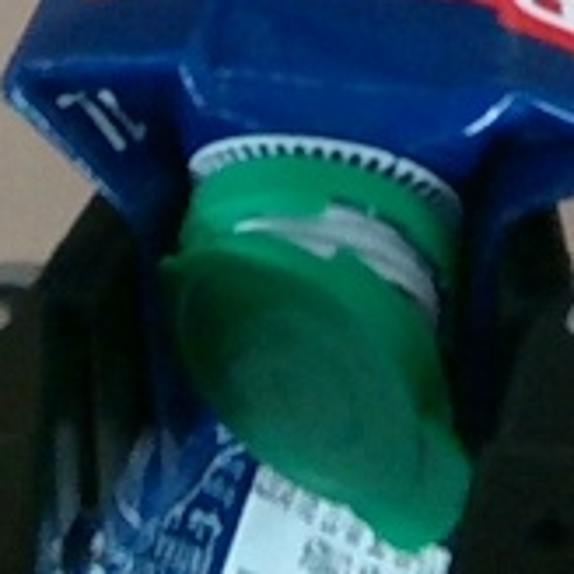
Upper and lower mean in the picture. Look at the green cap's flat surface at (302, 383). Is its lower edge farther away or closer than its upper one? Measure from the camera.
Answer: Farther away.
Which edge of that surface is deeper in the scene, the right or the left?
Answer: The left edge.
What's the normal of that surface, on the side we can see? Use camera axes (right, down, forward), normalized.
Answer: (-0.44, 0.63, -0.63)
